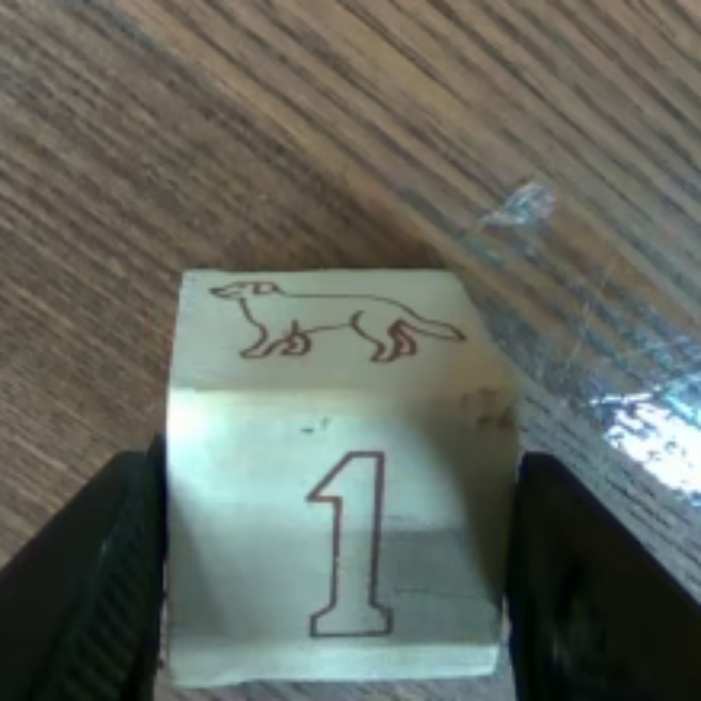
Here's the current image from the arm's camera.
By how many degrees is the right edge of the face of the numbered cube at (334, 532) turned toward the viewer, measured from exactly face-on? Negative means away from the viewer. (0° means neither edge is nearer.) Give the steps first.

Normal (right, down, forward): x=0.09, y=0.41, z=-0.91
Result: -6

